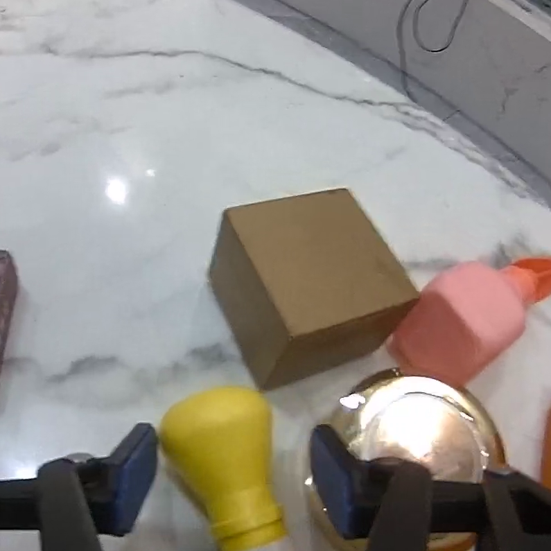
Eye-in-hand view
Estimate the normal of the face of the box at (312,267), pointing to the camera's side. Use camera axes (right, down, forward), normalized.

(0.23, -0.60, -0.77)

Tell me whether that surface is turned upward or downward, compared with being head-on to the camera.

Up.

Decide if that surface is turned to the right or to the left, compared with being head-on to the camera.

Right.

